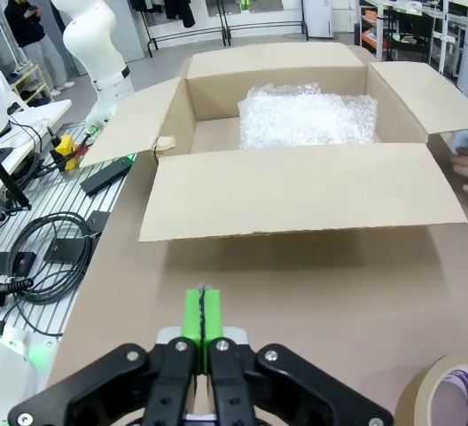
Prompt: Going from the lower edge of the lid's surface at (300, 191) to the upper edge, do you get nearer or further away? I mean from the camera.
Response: further away

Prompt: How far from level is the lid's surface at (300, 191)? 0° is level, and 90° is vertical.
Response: 1°

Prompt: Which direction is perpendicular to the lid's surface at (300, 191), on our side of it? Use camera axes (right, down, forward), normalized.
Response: x=-0.12, y=-0.67, z=-0.73

